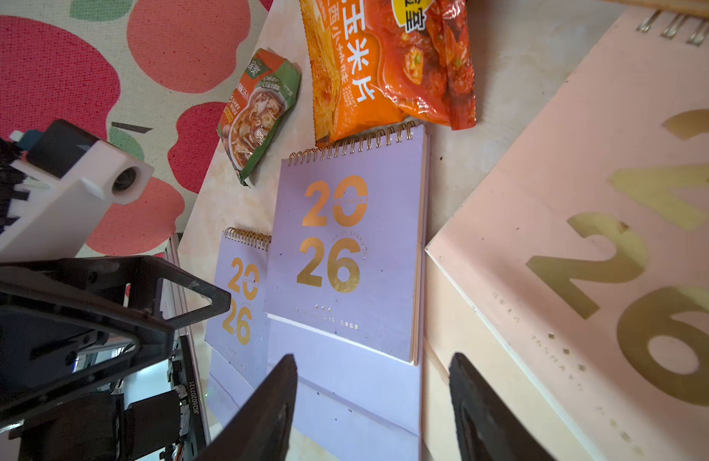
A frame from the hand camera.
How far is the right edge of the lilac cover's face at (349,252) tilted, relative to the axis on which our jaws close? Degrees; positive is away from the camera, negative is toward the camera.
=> -35
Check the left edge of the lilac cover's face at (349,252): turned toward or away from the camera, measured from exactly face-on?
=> away
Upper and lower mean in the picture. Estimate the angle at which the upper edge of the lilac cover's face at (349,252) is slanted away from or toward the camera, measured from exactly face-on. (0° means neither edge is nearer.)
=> away by 5 degrees
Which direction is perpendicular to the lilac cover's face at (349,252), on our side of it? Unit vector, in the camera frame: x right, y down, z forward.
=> x=-0.63, y=-0.13, z=-0.77
